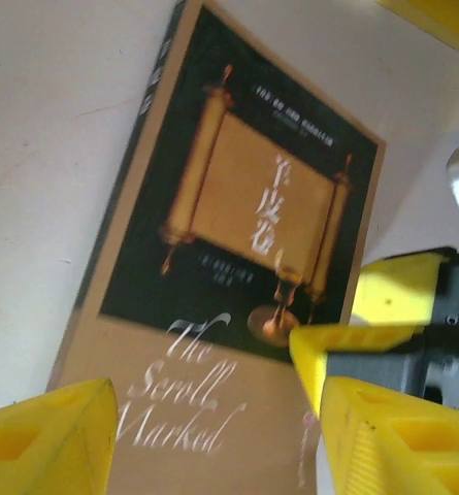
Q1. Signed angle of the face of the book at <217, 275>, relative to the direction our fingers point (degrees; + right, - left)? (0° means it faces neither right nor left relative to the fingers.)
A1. 39

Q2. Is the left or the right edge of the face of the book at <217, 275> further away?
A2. right

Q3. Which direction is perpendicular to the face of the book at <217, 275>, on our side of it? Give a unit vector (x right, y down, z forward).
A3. [0.61, -0.02, -0.79]

